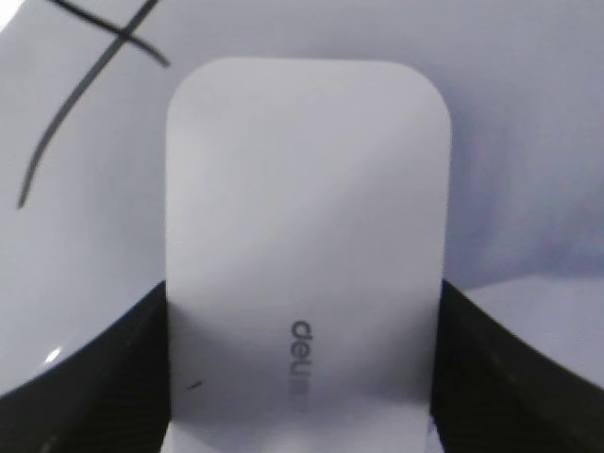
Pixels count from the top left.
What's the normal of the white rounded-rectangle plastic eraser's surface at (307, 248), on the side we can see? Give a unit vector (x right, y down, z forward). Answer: (0.00, 0.16, -0.99)
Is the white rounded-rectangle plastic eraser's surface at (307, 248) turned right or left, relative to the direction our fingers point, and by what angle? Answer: 1 degree left
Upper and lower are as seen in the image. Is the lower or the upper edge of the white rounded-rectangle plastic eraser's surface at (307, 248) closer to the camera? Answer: the upper edge
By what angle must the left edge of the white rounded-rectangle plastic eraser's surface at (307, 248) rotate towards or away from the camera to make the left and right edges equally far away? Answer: turn it 1 degree away from the camera
